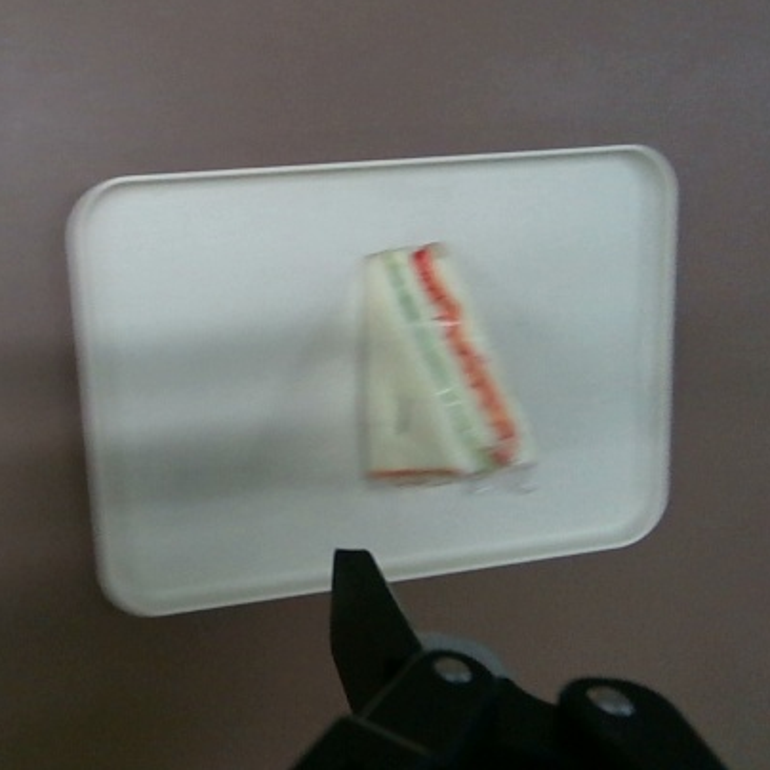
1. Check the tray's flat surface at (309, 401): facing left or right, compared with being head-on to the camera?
right
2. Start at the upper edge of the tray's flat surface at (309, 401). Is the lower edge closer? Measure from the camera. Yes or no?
no
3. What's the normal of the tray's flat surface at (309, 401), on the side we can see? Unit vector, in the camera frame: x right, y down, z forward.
[0.40, 0.21, -0.89]
